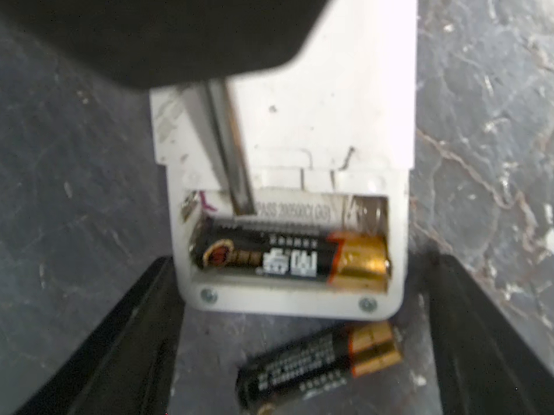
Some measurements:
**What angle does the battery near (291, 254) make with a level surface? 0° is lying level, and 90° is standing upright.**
2 deg.

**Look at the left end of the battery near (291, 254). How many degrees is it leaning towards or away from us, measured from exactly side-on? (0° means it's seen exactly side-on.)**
Away by 5 deg.

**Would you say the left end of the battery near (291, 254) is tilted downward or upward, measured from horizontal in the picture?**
Up.

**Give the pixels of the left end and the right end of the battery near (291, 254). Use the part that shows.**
(193, 240) and (390, 269)

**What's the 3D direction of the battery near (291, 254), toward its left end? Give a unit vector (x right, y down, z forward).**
[-0.98, -0.13, 0.13]

